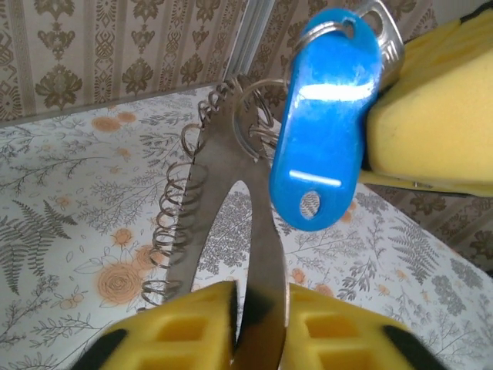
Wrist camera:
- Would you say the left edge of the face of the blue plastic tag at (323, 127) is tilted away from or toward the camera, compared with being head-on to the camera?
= Toward
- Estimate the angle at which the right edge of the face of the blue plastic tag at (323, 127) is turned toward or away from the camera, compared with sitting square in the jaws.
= 15° away
